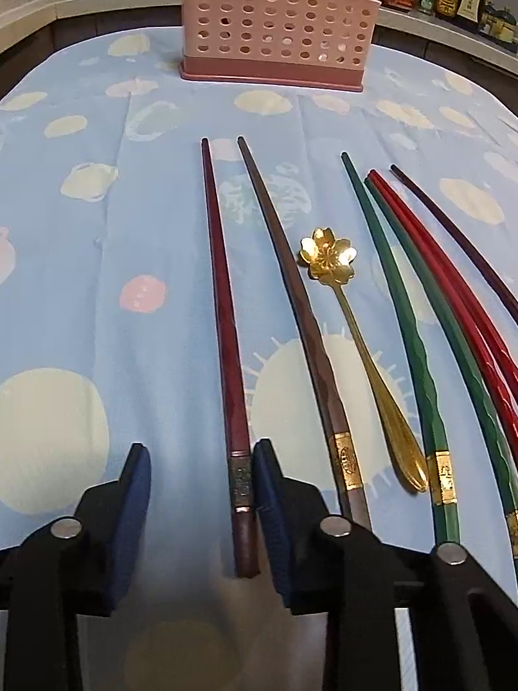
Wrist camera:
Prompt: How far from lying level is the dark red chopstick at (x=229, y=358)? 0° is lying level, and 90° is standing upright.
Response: 0 deg

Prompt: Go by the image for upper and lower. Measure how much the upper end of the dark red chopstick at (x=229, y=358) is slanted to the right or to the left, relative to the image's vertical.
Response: left by 6 deg

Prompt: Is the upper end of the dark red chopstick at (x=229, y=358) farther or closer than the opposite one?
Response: farther

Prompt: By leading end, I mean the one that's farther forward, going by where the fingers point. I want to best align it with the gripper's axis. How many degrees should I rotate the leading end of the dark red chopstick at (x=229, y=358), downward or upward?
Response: turn it down by 43 deg

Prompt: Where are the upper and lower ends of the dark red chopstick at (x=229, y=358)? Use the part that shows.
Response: (x=204, y=138) and (x=247, y=577)

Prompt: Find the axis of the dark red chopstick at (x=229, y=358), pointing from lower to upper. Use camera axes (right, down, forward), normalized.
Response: x=-0.12, y=-0.84, z=0.53

